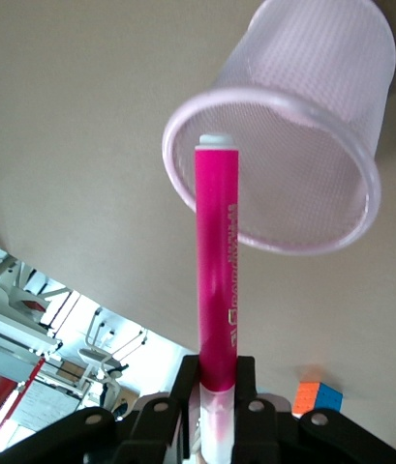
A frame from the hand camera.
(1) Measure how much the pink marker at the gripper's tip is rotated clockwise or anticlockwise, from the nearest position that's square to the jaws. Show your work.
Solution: Ends: lower [218, 463]; upper [217, 134]
Axis, upper to lower (right, down, forward): (0.02, 0.95, 0.30)
Fingers: (0.12, -0.08, 0.99)
Result: 2 deg clockwise
